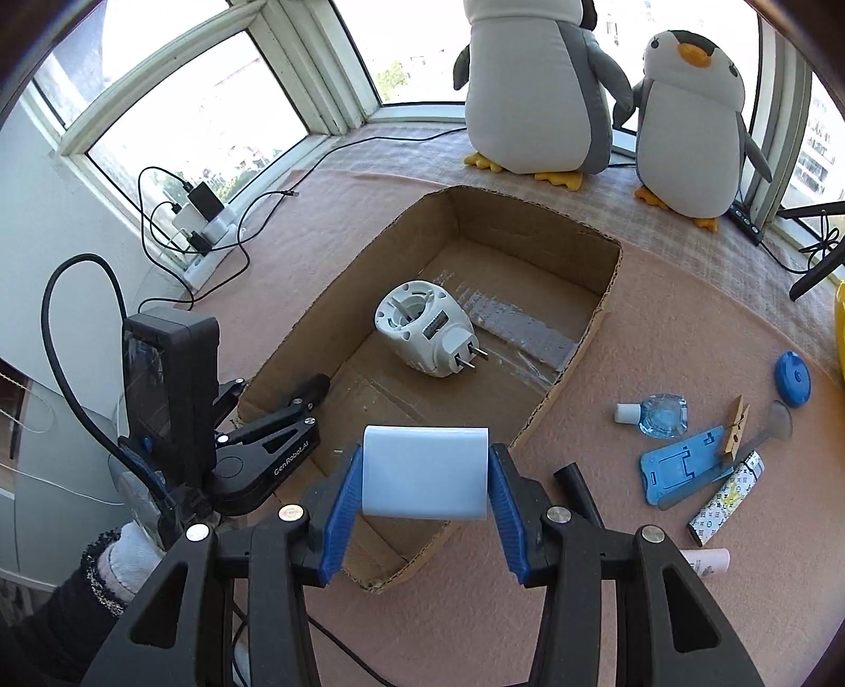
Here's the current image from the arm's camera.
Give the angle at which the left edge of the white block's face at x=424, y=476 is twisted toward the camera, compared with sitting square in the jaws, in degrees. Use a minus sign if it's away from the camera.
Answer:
-7
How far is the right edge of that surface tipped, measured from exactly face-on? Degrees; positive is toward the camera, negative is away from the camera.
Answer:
7
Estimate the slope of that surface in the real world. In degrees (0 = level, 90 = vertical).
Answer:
13 degrees
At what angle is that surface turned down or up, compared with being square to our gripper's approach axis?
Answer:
30 degrees up
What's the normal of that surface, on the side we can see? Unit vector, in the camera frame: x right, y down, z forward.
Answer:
(-0.13, -0.33, -0.93)
